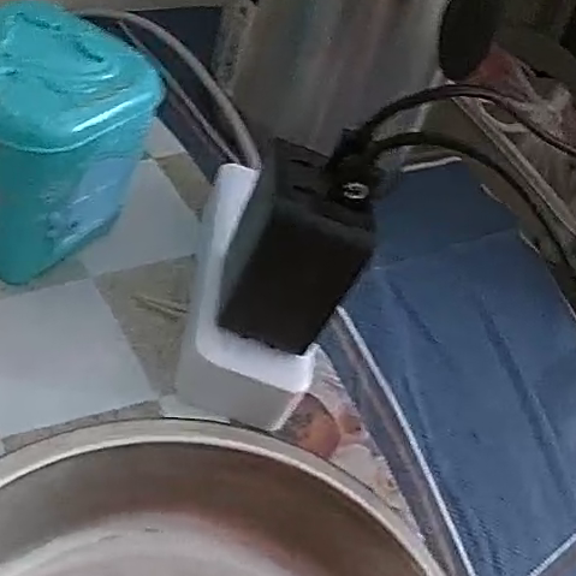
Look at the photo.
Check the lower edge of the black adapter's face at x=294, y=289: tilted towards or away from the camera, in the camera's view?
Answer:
away
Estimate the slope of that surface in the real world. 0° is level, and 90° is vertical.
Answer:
89 degrees
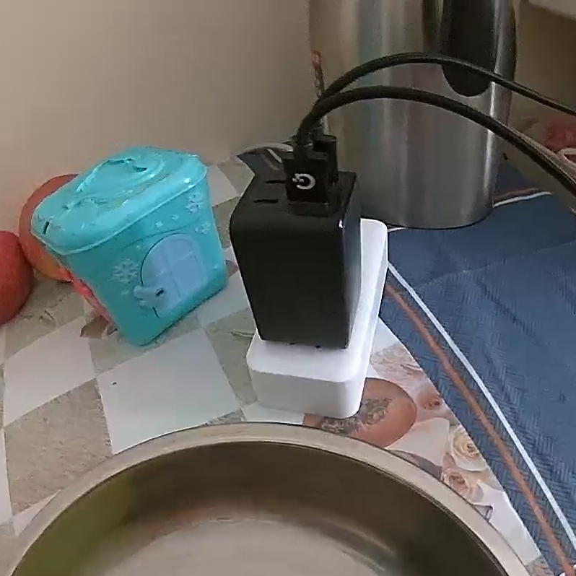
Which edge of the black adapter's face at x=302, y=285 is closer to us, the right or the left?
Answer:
right
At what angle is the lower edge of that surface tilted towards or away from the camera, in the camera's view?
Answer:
away by 45 degrees
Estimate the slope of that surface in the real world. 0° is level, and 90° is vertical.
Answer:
89 degrees
